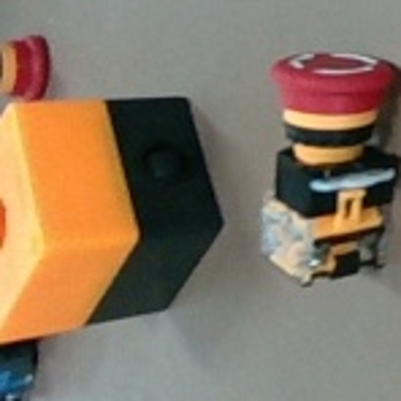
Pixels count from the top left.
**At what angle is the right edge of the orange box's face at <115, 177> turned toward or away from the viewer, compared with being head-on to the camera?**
away by 17°

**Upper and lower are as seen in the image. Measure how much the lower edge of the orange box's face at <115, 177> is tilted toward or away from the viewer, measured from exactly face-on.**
toward by 32°

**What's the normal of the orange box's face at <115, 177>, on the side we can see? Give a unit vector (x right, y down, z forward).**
(0.29, -0.49, -0.82)

